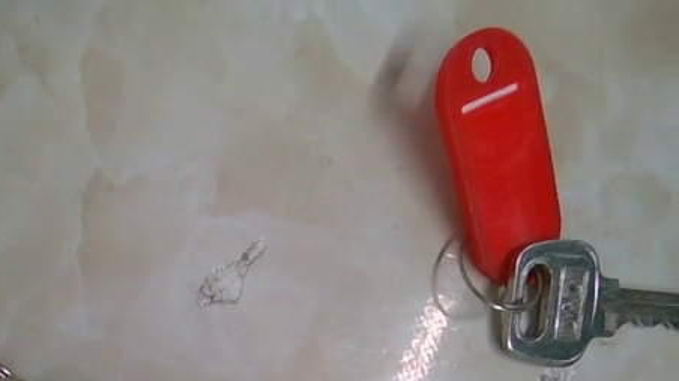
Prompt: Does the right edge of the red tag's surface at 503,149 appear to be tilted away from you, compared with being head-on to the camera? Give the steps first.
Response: Normal (right, down, forward): [0.49, -0.11, -0.87]
Result: Yes.

